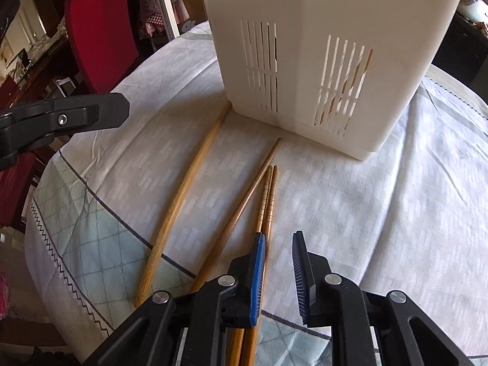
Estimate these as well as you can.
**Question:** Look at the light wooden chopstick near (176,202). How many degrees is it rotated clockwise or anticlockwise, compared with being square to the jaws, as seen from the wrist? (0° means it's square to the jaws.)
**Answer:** clockwise by 22°

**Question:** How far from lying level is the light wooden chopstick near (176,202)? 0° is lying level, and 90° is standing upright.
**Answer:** 0°

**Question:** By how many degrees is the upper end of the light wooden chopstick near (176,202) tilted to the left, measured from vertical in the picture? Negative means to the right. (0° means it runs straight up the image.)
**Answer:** -24

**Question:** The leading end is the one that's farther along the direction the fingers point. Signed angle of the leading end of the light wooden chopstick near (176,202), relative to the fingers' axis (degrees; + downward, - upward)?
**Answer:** -51

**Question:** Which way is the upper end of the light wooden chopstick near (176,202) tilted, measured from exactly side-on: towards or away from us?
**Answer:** away from us

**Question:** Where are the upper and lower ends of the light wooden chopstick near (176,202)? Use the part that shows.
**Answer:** (231,102) and (138,307)

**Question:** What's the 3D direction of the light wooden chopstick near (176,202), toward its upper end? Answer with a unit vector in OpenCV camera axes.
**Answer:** x=0.35, y=-0.86, z=0.37

